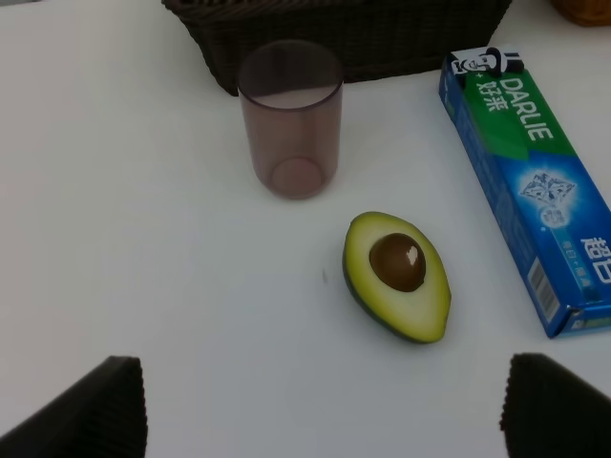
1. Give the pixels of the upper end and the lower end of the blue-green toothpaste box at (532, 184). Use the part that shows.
(471, 43) and (597, 331)
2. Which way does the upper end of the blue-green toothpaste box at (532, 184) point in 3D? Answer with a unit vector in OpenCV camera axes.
[-0.13, -0.82, 0.55]
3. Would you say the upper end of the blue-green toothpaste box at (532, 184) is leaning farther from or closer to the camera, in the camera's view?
farther
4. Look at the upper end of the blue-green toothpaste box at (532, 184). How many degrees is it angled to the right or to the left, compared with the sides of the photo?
24 deg left
